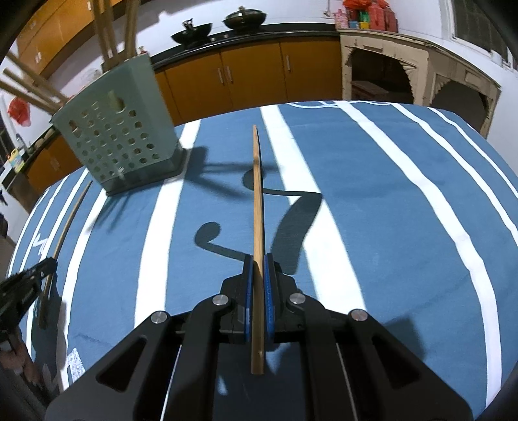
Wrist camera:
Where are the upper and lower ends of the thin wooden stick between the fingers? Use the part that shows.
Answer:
(257, 125) and (259, 374)
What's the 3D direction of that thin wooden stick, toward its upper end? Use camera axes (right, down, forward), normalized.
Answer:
x=-0.01, y=-0.76, z=0.65
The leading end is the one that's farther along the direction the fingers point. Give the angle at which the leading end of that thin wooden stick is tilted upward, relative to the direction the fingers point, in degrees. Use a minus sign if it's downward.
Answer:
34
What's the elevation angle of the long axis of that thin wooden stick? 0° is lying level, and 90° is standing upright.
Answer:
1 degree.
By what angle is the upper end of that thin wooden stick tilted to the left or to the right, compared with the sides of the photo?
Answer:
To the left by 1 degree.
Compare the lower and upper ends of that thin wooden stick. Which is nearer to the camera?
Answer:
The lower end.
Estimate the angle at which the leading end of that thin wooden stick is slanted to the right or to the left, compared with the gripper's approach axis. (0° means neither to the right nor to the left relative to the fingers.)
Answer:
To the left by 1 degree.
